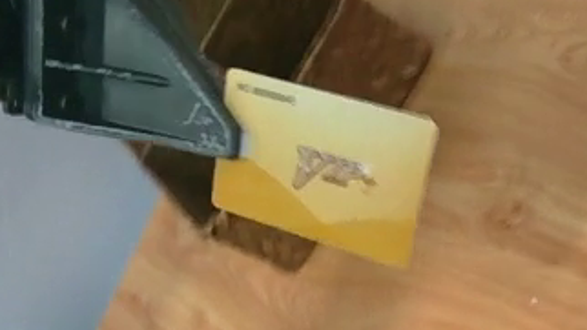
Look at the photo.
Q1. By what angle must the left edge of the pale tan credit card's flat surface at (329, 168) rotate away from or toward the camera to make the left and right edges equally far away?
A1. Turn it toward the camera by 29 degrees.

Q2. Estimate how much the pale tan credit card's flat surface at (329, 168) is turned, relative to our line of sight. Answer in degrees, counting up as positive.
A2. -6

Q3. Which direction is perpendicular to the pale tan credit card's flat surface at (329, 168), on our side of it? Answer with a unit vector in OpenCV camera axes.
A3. [-0.51, 0.10, -0.85]

